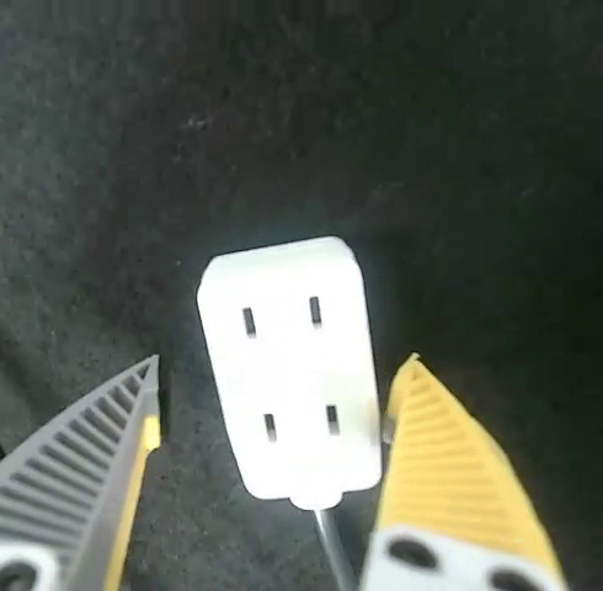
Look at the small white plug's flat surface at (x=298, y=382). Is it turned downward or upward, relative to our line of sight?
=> downward
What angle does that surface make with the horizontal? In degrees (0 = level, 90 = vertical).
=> 4 degrees
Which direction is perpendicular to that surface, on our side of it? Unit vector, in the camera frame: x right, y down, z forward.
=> [0.07, 0.35, -0.94]
